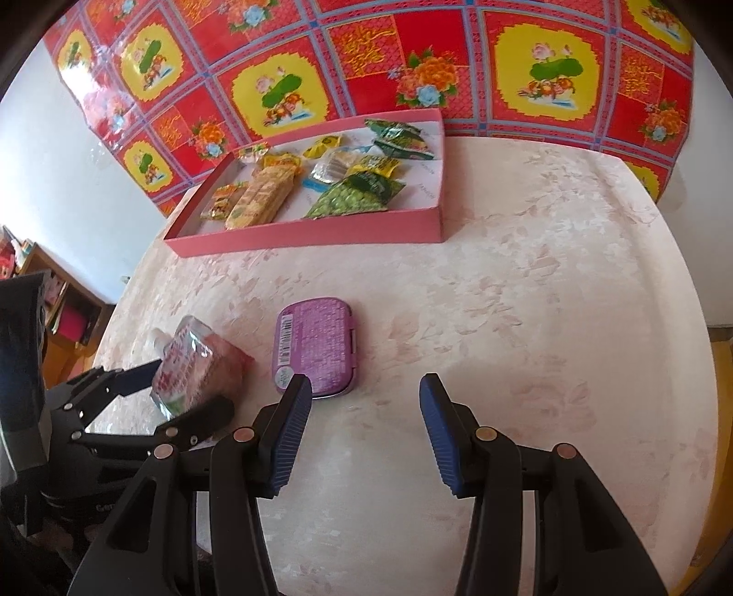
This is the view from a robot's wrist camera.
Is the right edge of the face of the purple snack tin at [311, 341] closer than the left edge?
yes

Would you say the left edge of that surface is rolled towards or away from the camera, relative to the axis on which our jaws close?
away from the camera

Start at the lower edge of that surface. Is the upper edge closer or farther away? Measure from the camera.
farther away

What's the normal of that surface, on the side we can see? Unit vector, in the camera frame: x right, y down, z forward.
x=-0.21, y=-0.52, z=-0.83

